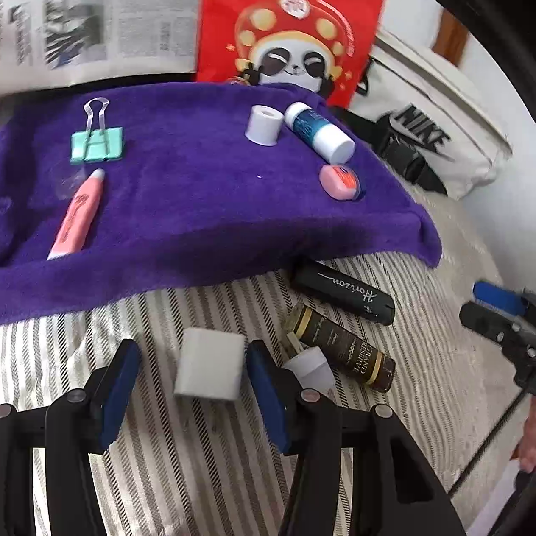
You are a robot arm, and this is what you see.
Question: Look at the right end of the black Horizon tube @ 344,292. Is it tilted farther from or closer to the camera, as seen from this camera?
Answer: Farther.

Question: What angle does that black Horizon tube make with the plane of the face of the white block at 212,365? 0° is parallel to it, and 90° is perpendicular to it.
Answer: 1 degree.

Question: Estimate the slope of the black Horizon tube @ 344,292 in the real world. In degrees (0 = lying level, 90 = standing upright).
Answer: 1 degree.

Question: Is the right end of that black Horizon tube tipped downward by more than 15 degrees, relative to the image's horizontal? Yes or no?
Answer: Yes.

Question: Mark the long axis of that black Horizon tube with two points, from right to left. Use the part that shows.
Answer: 395,315 and 291,269

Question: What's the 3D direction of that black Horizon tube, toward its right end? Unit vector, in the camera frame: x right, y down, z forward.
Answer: x=0.93, y=0.35, z=0.14

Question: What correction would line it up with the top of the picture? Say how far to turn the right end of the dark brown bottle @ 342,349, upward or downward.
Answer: Turn it 35 degrees up.

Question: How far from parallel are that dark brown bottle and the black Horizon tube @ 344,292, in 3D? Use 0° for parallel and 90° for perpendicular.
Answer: 14 degrees.

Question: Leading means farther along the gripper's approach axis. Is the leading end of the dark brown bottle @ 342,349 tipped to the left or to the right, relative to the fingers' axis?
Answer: Left.

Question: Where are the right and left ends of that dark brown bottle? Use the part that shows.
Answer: 392,384 and 290,313

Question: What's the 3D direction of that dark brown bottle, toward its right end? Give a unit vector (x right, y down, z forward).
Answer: x=0.85, y=0.53, z=0.00

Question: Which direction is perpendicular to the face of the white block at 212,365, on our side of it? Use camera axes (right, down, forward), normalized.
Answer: x=0.30, y=-0.41, z=-0.86

